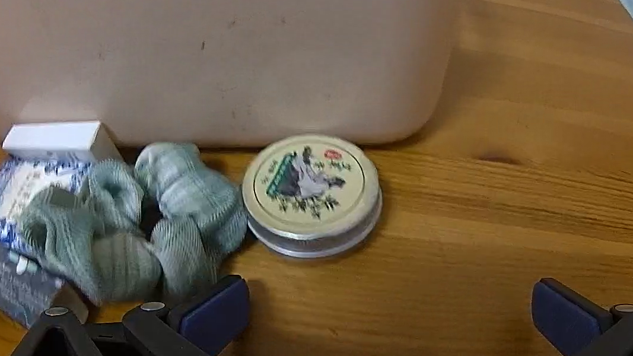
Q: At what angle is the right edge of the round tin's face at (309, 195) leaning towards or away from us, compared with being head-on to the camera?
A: 5 degrees towards us
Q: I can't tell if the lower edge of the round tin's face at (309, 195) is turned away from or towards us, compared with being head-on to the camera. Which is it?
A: towards us
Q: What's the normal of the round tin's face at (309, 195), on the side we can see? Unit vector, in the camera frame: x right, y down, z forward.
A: (-0.05, -0.65, -0.76)
